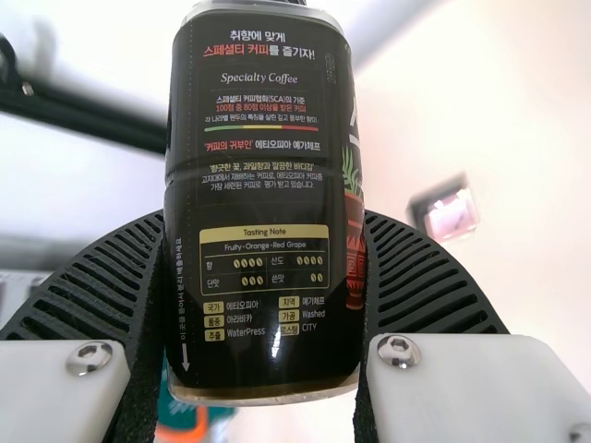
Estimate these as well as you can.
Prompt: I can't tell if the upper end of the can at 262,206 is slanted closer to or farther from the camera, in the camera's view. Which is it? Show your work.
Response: Ends: upper 257,0; lower 267,404
Axis, lower to upper (right, down, forward): x=-0.04, y=-0.99, z=0.12
Result: farther

